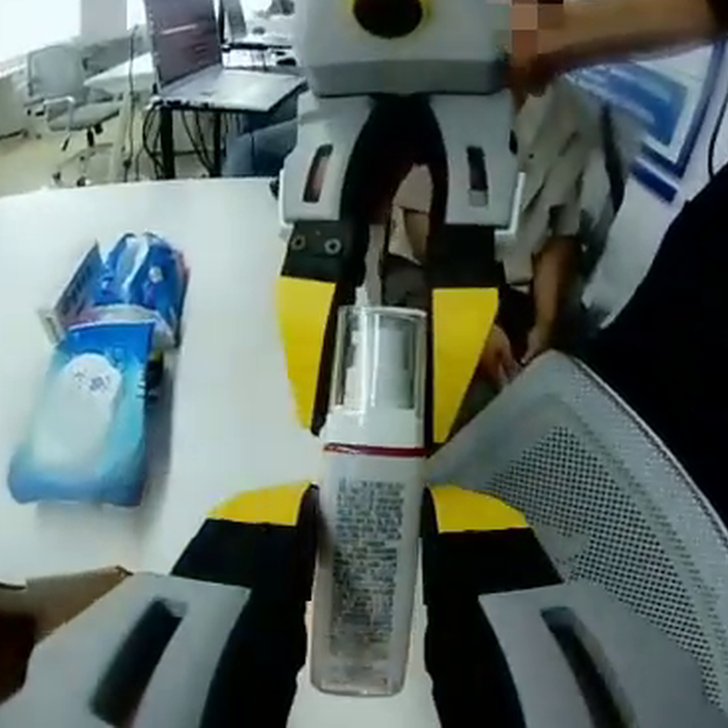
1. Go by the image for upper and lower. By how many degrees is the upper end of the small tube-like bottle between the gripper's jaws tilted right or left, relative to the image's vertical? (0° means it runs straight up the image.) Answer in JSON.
{"direction": "right", "degrees": 4}
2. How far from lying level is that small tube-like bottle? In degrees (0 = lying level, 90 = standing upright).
22°
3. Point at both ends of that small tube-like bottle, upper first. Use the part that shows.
(381, 308) and (355, 695)
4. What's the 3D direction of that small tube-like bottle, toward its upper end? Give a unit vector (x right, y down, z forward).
[0.07, -0.94, 0.33]
